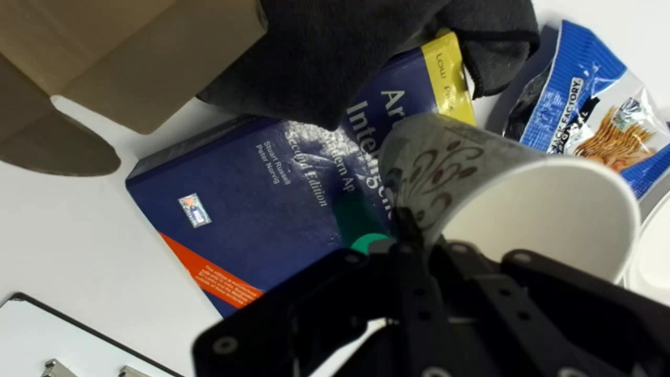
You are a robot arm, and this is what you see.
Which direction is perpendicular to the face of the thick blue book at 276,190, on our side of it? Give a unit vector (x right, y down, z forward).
[0.16, 0.41, -0.90]
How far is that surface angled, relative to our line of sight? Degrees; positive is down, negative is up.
25
